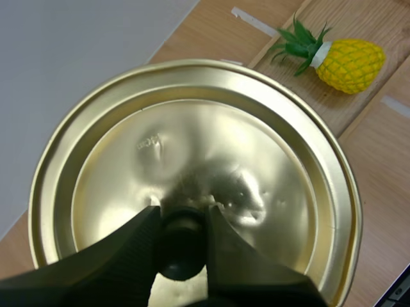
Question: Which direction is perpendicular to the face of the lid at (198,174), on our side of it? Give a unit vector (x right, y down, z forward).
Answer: (-0.08, 0.05, -1.00)

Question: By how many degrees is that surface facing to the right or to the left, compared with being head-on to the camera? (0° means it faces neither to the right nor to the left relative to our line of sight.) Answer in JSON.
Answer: {"direction": "left", "degrees": 6}

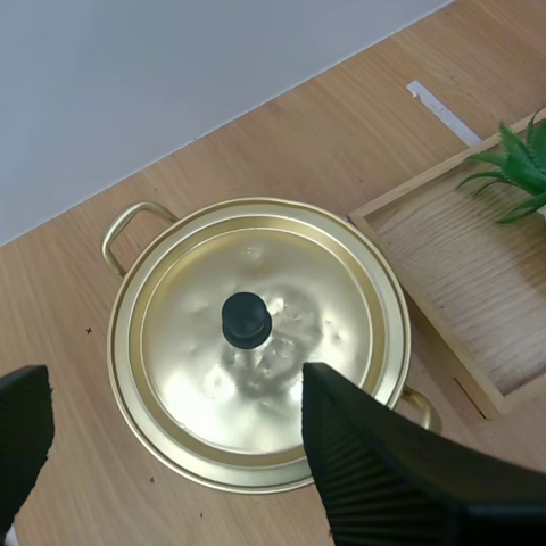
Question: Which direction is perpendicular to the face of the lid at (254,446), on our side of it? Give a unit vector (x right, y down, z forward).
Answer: (-0.10, -0.39, -0.91)

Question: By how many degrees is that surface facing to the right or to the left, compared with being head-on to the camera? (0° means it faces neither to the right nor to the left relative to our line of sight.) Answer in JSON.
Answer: {"direction": "left", "degrees": 8}

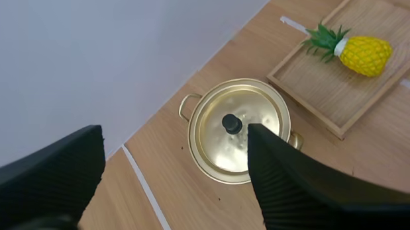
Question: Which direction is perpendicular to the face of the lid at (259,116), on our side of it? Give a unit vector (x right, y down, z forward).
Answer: (-0.46, -0.33, -0.83)

